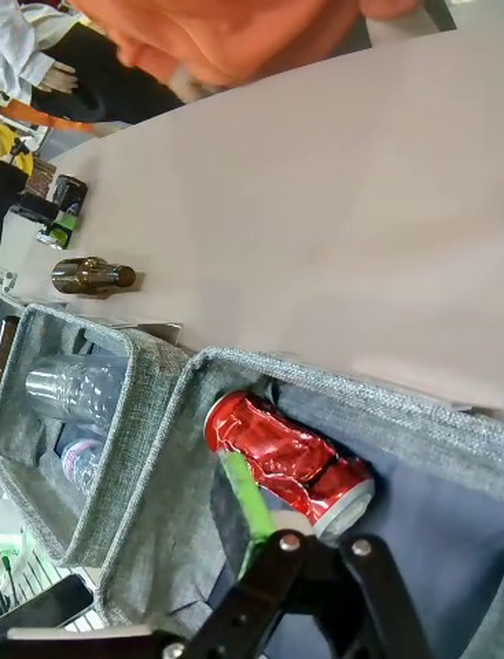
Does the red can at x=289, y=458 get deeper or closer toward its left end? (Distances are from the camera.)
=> Deeper
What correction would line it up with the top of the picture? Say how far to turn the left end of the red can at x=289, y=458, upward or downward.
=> Turn it 38 degrees down
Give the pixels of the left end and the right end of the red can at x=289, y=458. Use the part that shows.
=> x=215, y=402 and x=361, y=515
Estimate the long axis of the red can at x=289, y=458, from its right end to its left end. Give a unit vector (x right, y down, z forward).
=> [-0.66, -0.34, 0.67]
